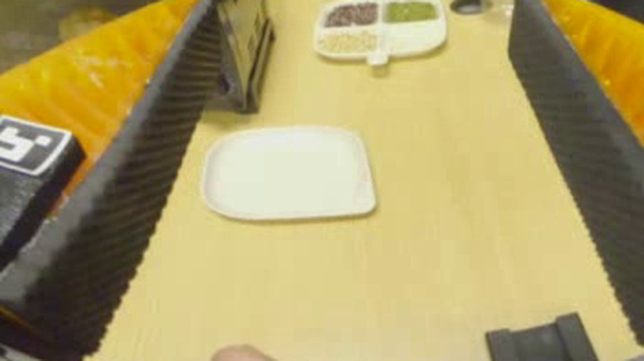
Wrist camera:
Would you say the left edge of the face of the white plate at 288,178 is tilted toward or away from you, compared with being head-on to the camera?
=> Away.
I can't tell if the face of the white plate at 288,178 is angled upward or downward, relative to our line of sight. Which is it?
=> Up.
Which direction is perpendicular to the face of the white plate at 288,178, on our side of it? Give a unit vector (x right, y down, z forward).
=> x=-0.18, y=-0.67, z=-0.72
